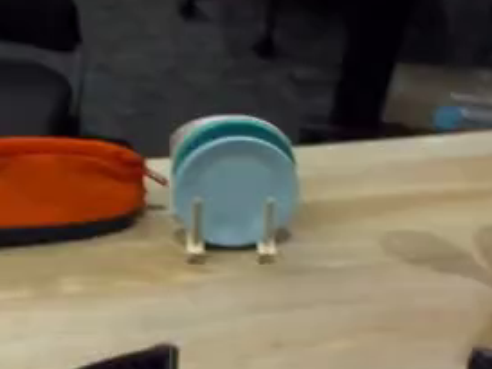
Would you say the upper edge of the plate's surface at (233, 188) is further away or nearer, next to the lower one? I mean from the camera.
Nearer.
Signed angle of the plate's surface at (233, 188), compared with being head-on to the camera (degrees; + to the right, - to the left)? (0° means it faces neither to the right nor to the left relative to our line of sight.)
5
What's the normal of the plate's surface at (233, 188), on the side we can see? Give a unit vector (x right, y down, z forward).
[0.09, 0.54, -0.84]
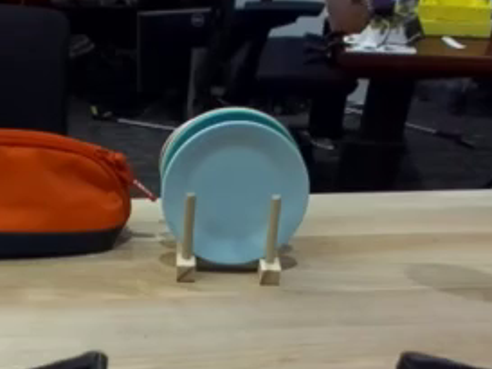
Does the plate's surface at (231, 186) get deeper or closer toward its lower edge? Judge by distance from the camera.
Deeper.
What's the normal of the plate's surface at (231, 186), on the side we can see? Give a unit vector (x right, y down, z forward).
[0.10, 0.26, -0.96]
